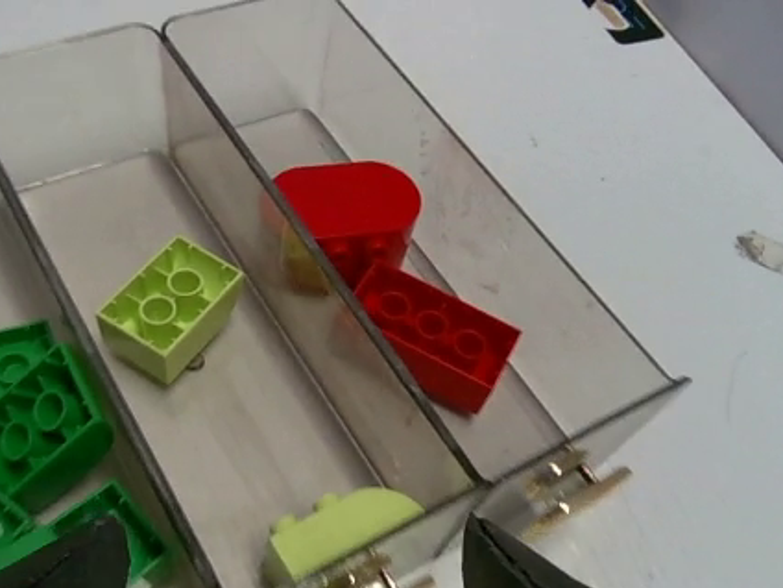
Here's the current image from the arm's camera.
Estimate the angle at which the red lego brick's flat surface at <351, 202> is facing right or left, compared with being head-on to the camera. right by 13°
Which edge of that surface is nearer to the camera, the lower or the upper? lower
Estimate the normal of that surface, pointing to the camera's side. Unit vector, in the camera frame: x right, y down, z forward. (0.21, -0.61, -0.76)
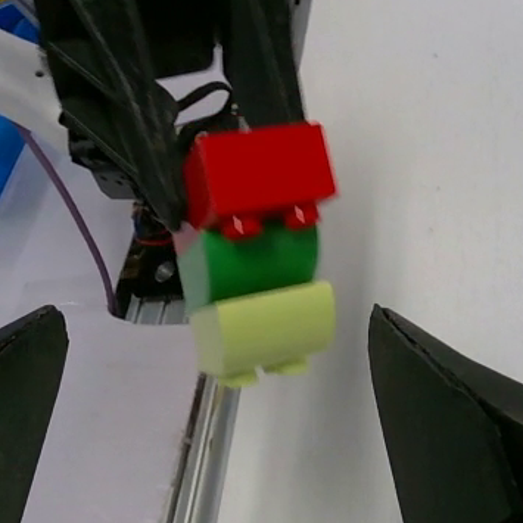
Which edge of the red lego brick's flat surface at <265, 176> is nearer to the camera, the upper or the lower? lower
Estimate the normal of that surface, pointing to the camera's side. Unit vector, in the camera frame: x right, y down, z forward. (0.26, -0.10, -0.96)
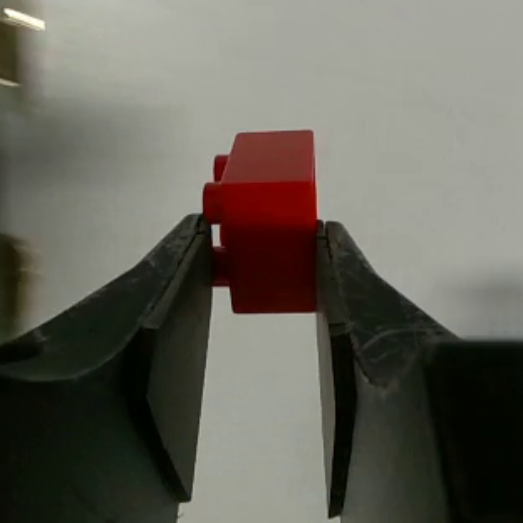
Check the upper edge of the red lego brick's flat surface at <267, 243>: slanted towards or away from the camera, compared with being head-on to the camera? towards
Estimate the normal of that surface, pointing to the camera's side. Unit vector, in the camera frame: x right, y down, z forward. (-0.05, 0.46, -0.89)
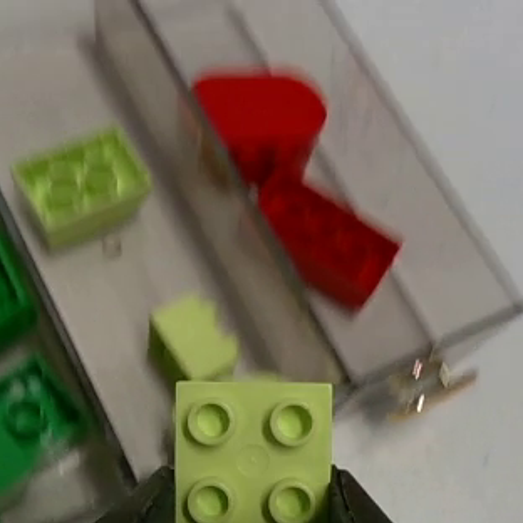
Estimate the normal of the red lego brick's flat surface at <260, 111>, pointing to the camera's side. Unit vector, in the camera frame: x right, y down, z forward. (0.20, -0.49, -0.85)
